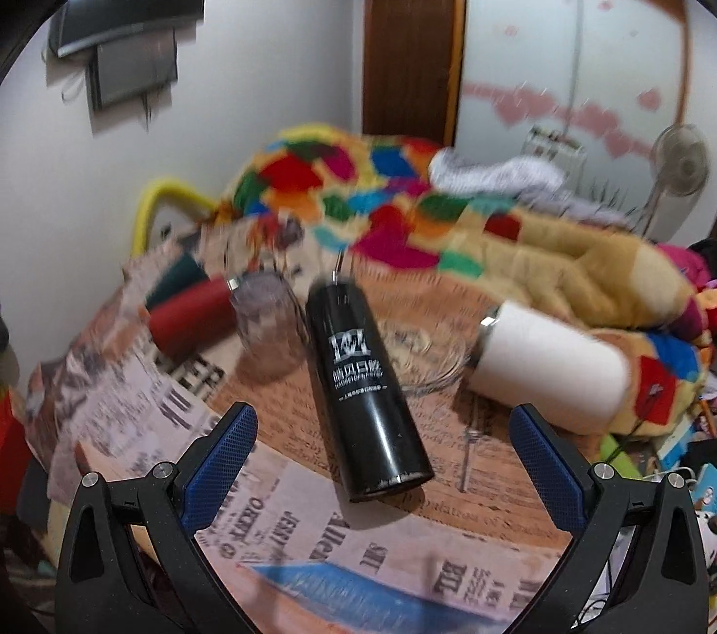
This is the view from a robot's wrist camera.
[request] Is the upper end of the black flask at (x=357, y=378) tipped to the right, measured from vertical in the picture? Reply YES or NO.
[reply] NO
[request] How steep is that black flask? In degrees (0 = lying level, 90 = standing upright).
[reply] 1°
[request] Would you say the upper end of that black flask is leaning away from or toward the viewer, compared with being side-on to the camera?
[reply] Away
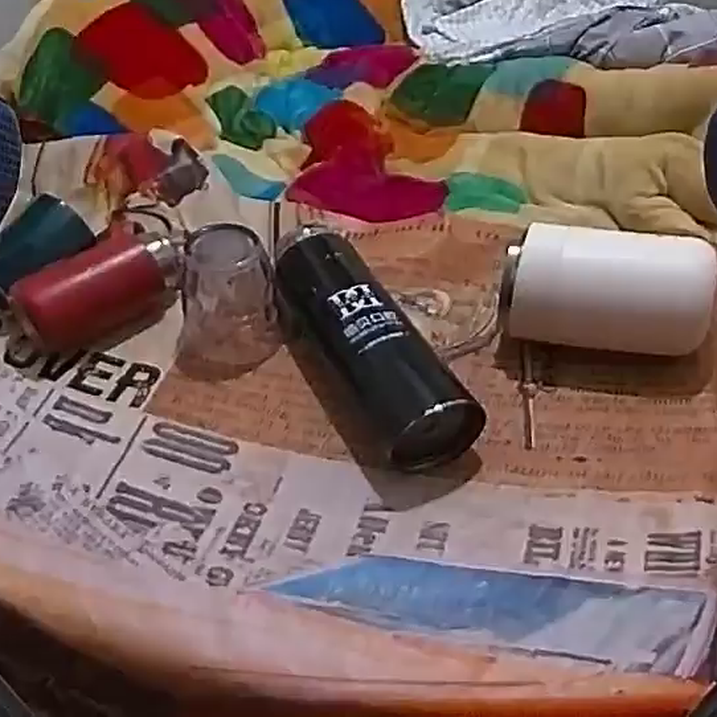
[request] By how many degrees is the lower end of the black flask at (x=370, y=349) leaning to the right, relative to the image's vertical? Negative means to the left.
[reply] 38
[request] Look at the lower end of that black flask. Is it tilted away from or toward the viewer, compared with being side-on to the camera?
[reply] Toward
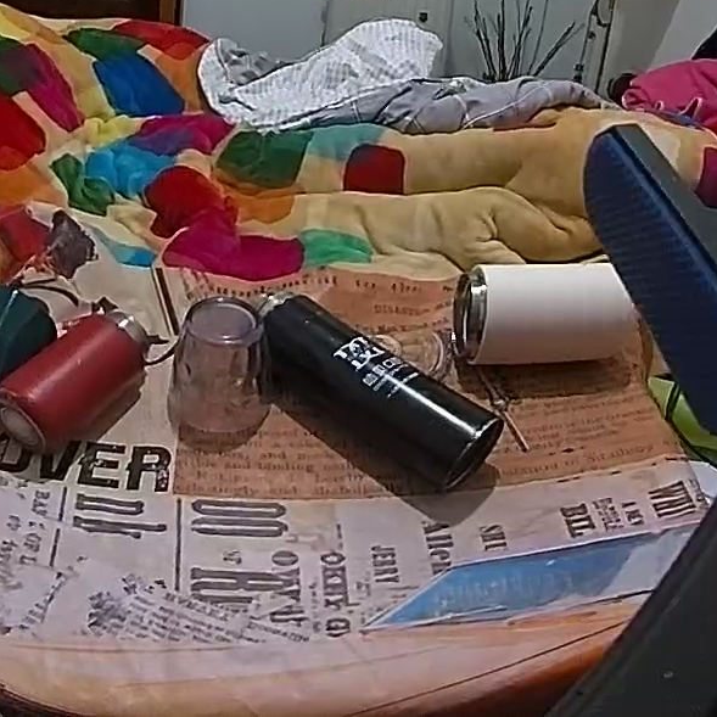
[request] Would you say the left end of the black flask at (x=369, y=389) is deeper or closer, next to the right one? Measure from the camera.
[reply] Deeper
